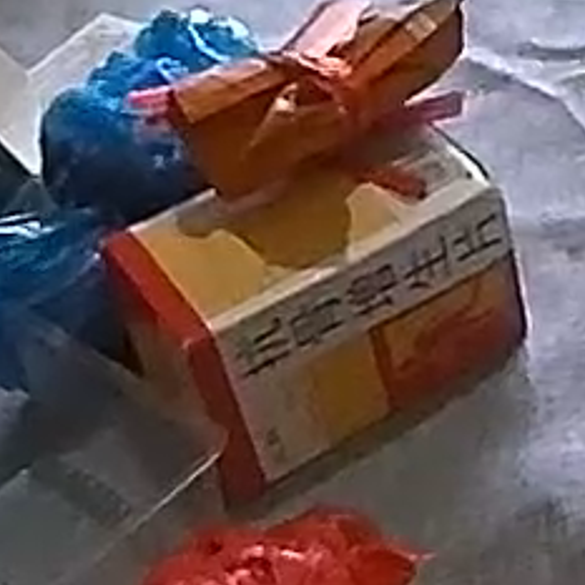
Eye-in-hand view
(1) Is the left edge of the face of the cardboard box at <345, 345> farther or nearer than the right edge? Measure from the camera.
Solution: Nearer
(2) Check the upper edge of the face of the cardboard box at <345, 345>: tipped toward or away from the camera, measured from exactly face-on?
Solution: Toward
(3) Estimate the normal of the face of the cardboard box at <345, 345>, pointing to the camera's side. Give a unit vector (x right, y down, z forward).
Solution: (0.45, 0.45, -0.77)
